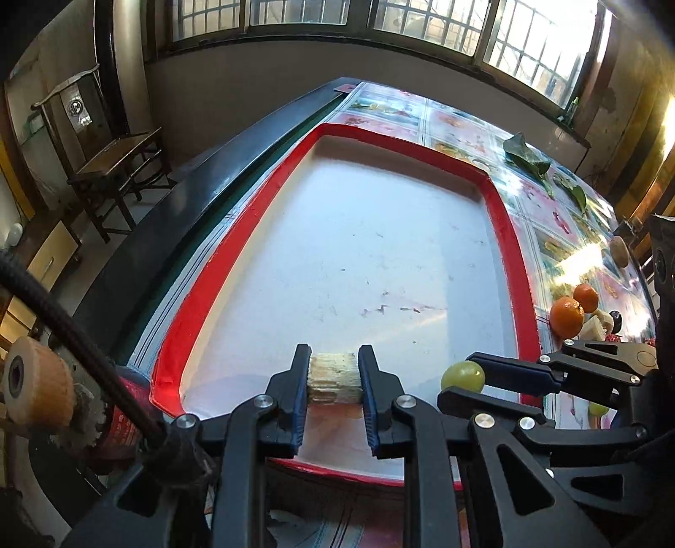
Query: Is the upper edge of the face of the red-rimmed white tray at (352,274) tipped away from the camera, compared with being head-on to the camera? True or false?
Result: true
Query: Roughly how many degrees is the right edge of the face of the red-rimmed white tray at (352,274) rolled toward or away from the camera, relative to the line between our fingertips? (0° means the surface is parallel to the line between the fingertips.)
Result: away by 6 deg
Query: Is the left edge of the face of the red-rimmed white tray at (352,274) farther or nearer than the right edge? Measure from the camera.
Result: nearer
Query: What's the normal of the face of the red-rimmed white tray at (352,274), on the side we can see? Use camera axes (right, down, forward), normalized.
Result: [0.13, -0.58, -0.80]
